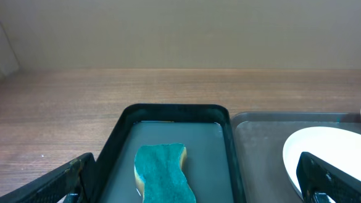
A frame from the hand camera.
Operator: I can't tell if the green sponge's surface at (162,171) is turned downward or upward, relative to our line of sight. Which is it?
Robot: Up
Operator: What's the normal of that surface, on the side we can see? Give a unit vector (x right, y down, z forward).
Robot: [-0.01, -0.84, -0.54]
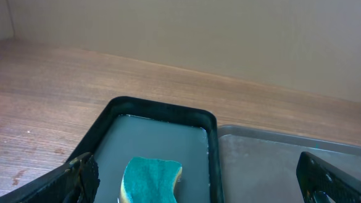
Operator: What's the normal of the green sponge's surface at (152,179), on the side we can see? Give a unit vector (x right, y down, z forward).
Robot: [0.17, -0.85, -0.50]
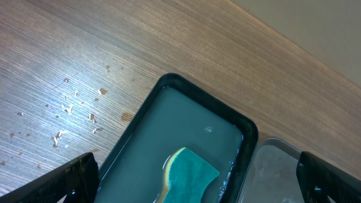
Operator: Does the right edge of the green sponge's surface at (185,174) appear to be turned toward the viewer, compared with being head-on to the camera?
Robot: Nope
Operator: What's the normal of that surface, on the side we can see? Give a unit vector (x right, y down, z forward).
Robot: [0.27, -0.25, -0.93]
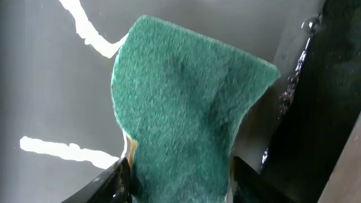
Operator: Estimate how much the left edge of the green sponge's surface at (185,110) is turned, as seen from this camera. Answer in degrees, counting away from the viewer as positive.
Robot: -1
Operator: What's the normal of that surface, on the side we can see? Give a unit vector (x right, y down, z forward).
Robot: [-0.01, 0.18, -0.98]
